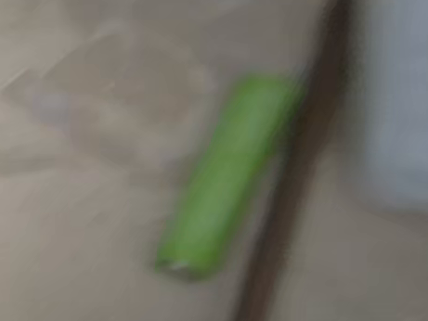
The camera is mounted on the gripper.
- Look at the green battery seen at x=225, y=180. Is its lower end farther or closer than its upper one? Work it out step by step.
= Ends: lower x=177, y=275; upper x=277, y=76
Axis, upper to lower (right, down, forward): [-0.31, 0.82, -0.48]
Result: closer
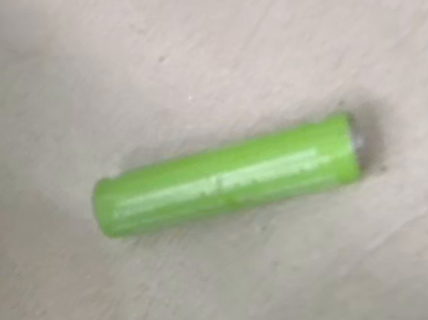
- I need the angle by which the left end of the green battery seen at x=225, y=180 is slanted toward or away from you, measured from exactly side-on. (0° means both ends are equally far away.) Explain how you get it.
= Ends: left x=94, y=216; right x=365, y=142
Axis, right to left (right, down, forward): [-0.92, 0.25, 0.30]
Result: 17 deg away
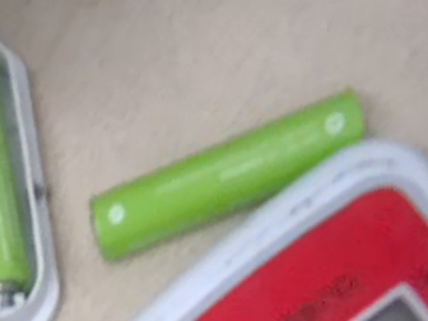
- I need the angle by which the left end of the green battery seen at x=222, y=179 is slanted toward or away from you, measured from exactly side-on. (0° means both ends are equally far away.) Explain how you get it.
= Ends: left x=96, y=237; right x=363, y=113
Axis, right to left (right, down, forward): [-0.94, 0.32, -0.12]
Result: 7 deg toward
